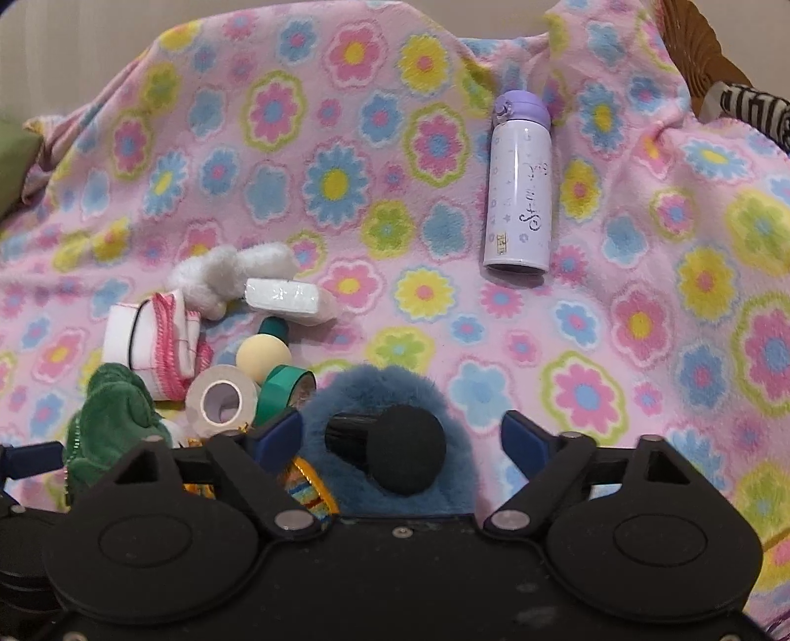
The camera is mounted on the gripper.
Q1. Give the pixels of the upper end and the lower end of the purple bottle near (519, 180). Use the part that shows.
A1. (522, 90) and (511, 271)

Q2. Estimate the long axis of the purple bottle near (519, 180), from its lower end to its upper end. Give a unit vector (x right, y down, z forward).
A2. [0.14, -0.99, 0.00]

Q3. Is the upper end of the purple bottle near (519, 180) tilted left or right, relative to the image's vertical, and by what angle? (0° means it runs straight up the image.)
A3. 4° right

